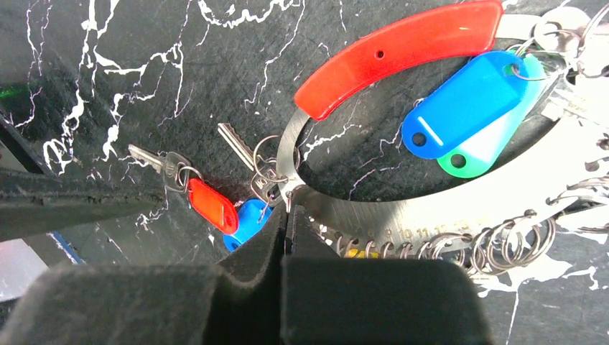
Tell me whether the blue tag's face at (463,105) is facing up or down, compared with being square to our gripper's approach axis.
up
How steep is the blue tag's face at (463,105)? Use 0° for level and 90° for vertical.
8°
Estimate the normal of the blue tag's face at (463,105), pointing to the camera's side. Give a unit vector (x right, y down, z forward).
(-0.48, 0.22, -0.85)
